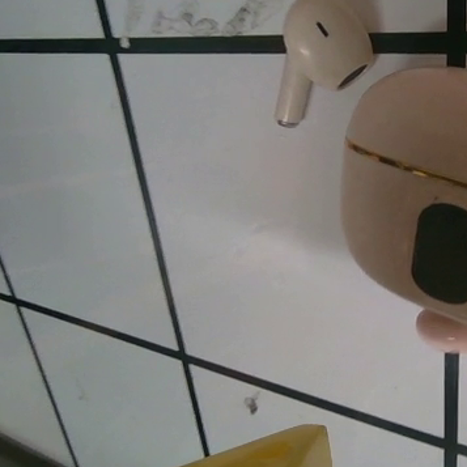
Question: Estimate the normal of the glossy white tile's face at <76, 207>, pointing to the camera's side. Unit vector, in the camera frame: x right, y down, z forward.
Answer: (-0.69, 0.33, -0.65)

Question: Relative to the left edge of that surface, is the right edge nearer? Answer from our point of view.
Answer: Yes

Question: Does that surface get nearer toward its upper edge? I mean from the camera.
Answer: Yes

